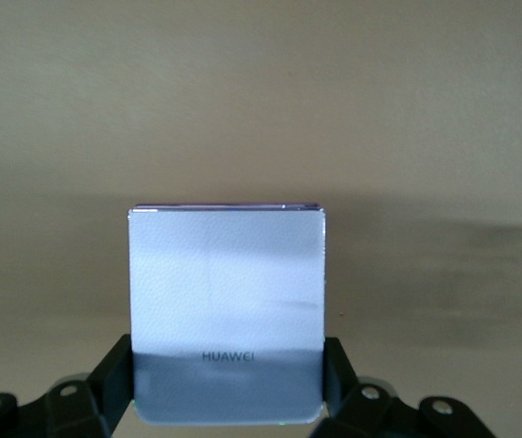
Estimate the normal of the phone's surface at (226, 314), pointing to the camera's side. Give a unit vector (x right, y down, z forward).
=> x=0.04, y=0.02, z=-1.00
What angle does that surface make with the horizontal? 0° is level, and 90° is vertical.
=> 11 degrees.
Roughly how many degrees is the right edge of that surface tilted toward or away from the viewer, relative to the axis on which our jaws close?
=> Away from the viewer by 1 degree.
